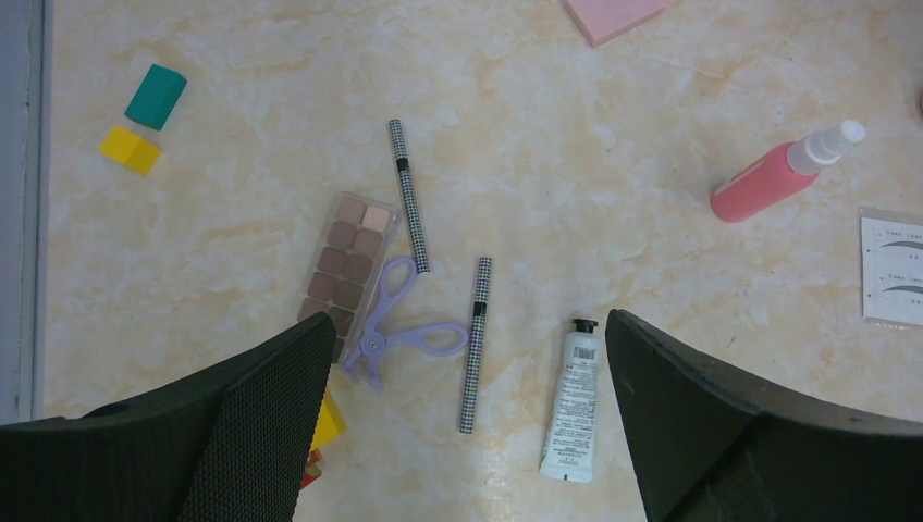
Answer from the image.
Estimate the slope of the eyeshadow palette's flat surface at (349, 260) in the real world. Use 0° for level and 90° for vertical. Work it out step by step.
Normal (right, down, forward): x=-0.05, y=-0.23, z=-0.97
Up: x=-0.01, y=-0.21, z=-0.98
Result: 3 degrees
